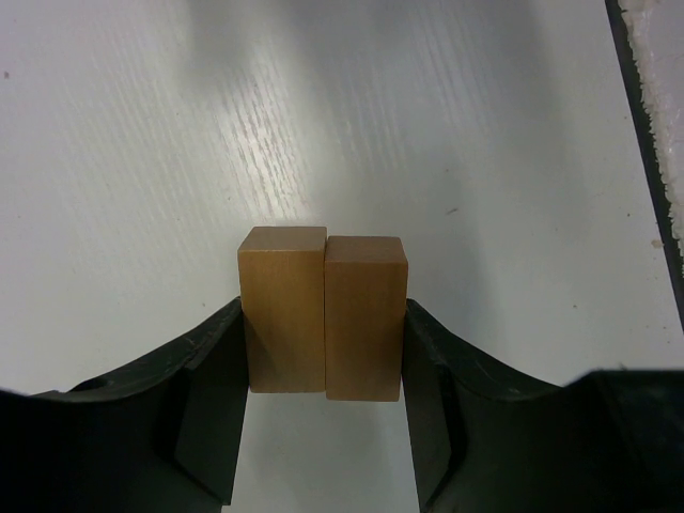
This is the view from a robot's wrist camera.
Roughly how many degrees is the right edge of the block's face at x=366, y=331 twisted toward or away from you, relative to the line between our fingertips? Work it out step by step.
Normal (right, down, forward): (0.00, 0.37, -0.93)
Line between the fingertips: (1.00, -0.01, -0.01)
Result: 0°

